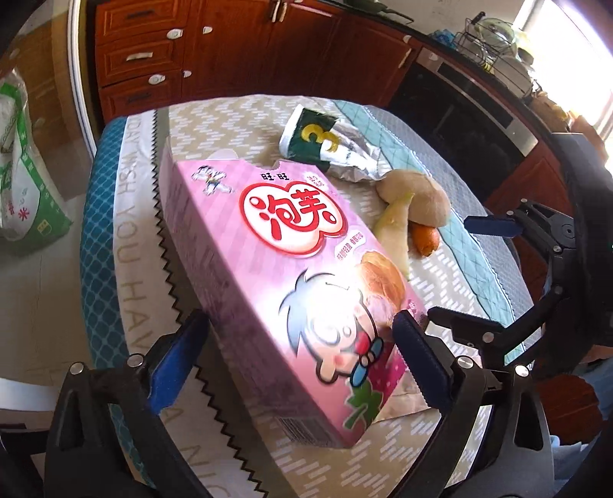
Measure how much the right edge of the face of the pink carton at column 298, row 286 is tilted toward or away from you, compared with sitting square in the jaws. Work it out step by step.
Normal (right, down, forward): [0.50, -0.54, -0.68]
Line between the fingertips: [1.00, 0.01, 0.04]
Result: Away by 28 degrees.
